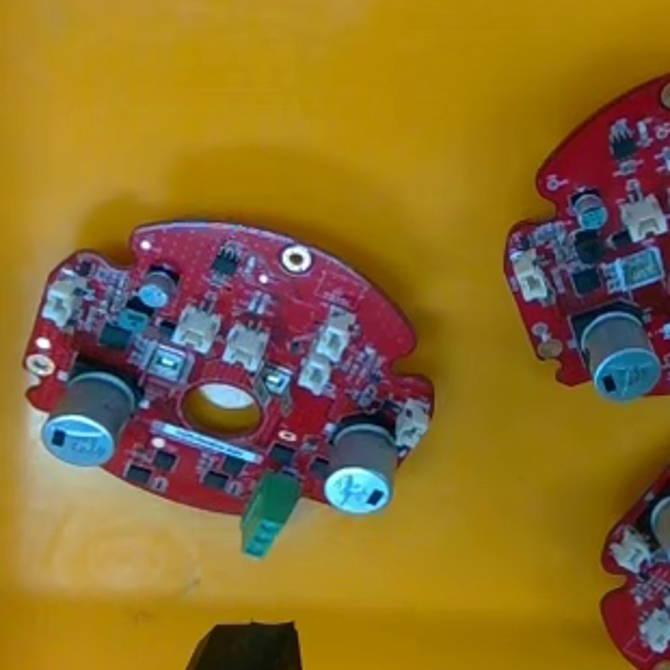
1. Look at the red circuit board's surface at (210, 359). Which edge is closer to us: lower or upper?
the upper edge
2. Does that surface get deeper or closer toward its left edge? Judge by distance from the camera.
deeper
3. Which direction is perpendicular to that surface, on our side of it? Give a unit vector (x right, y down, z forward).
[-0.12, 0.63, -0.77]
